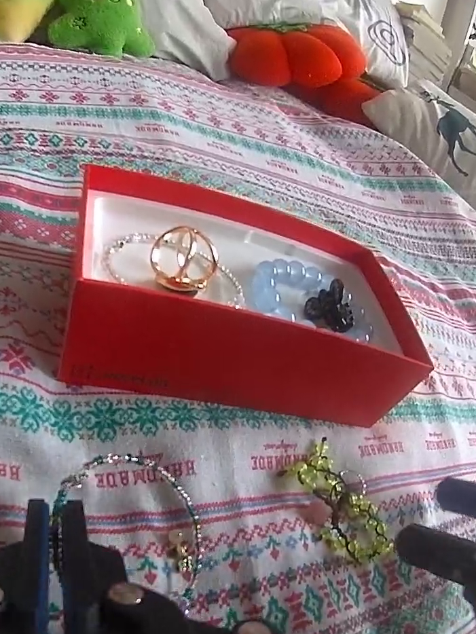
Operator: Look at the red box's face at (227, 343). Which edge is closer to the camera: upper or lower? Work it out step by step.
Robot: Normal (right, down, forward): x=0.19, y=0.69, z=-0.70
Result: upper
